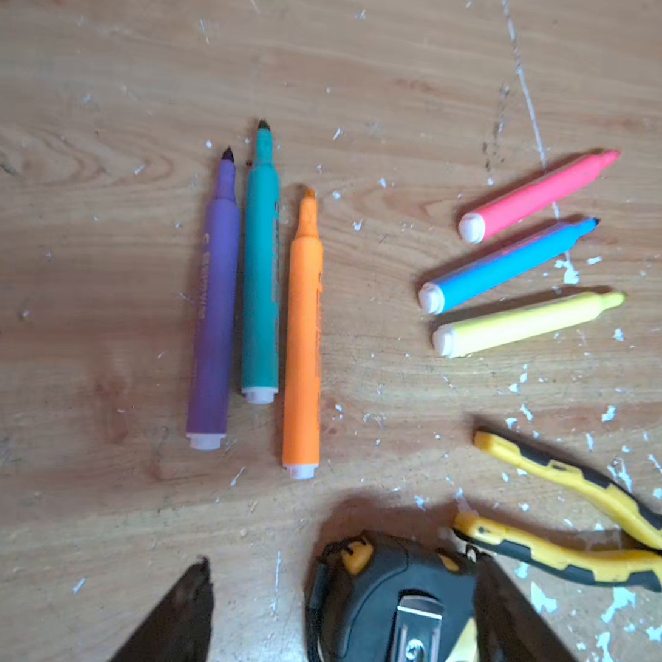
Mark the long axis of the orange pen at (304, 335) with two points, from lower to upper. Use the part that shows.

(299, 478) and (309, 189)

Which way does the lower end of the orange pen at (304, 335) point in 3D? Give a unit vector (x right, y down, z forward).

[-0.03, 0.98, -0.22]

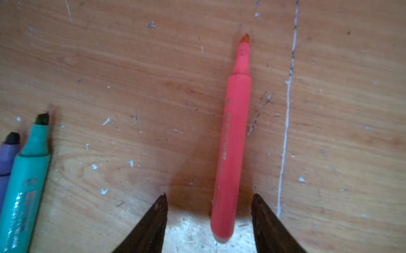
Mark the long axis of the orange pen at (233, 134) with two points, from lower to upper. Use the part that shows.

(221, 242) and (245, 33)

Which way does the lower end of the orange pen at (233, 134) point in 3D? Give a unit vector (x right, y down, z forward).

[-0.13, 0.99, 0.02]

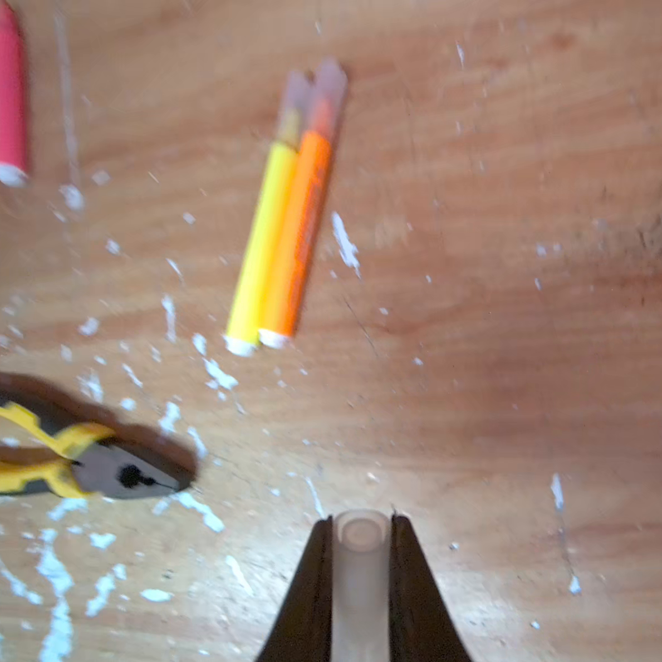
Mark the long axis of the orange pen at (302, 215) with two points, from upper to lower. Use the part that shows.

(336, 61) and (272, 347)

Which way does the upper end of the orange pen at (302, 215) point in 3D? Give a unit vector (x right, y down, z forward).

[0.22, -0.97, 0.06]

